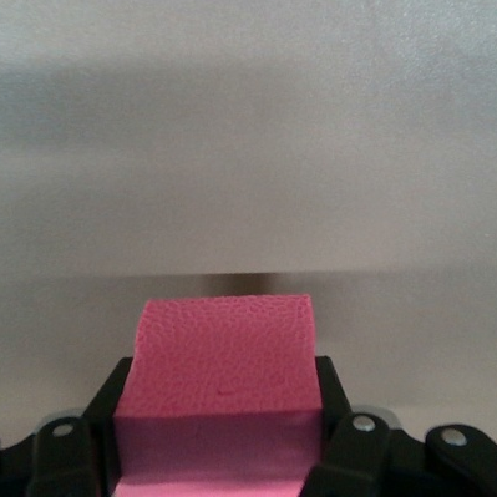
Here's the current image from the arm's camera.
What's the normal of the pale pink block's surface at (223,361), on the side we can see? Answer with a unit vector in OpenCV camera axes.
(-0.01, -0.92, -0.40)
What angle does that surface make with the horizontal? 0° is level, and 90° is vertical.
89°
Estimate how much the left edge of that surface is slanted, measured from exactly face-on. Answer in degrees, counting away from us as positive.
3
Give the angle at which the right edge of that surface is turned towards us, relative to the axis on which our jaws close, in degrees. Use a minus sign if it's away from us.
0
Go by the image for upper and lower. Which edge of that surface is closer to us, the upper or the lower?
the lower edge
